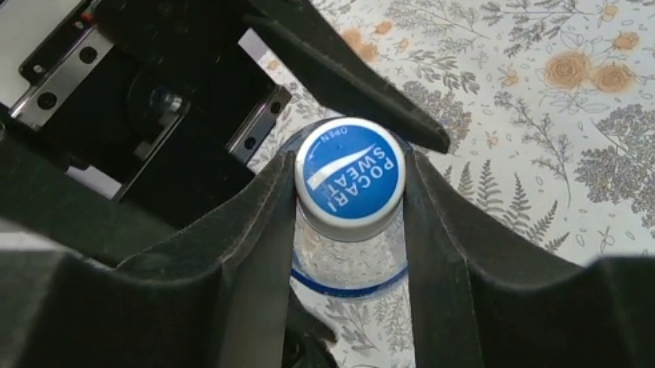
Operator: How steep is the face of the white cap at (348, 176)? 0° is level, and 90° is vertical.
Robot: 37°.
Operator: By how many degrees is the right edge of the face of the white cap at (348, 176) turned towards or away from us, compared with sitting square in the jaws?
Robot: 3° away.
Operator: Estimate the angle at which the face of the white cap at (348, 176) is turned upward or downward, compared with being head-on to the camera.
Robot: 11° up.
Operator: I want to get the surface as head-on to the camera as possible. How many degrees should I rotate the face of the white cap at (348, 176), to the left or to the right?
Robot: Turn it 2° left.
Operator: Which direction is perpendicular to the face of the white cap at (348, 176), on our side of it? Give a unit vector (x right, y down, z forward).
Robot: (-0.01, -0.17, -0.98)
